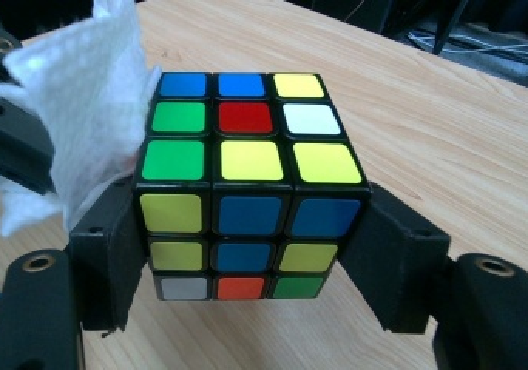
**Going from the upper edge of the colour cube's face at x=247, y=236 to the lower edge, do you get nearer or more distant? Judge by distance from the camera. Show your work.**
Normal (right, down, forward): (0.14, 0.67, -0.73)
Result: more distant

